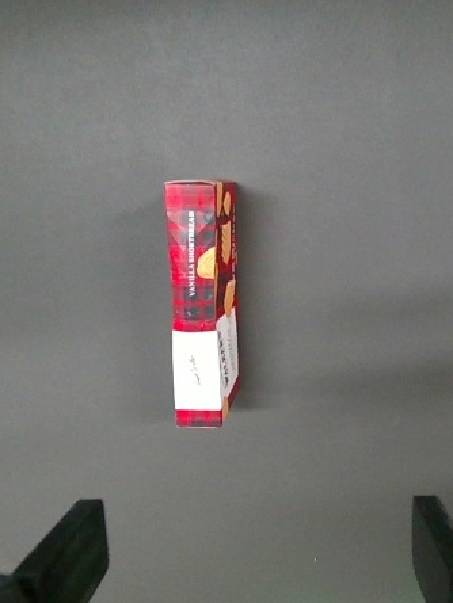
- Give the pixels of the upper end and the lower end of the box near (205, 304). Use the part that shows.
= (203, 180) and (207, 426)
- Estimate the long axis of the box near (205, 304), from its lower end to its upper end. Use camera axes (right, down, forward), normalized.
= (0.00, -0.99, -0.15)
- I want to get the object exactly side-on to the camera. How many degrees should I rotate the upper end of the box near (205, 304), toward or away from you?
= turn it 10 degrees away from me
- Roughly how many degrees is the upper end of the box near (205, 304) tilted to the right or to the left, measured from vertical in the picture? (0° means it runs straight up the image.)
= 1 degree left
